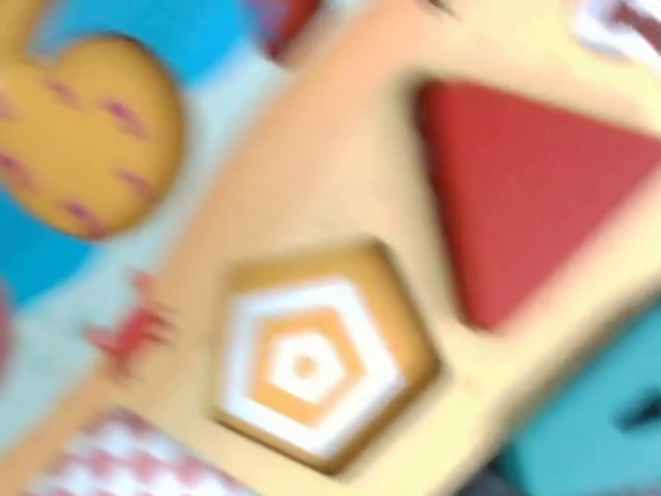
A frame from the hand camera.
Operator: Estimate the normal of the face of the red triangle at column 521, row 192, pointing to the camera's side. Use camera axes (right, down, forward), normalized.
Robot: (0.20, 0.01, -0.98)
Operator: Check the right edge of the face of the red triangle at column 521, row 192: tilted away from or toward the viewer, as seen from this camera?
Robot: Away.
